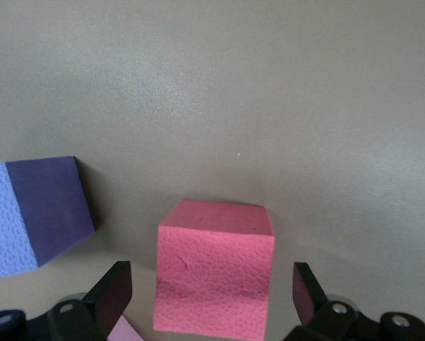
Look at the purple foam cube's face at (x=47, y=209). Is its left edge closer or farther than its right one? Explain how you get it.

Normal (right, down, forward): x=0.96, y=-0.23, z=-0.16
Result: closer

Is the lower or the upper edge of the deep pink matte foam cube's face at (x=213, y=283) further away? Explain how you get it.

Normal (right, down, forward): x=-0.11, y=0.09, z=-0.99
Result: lower

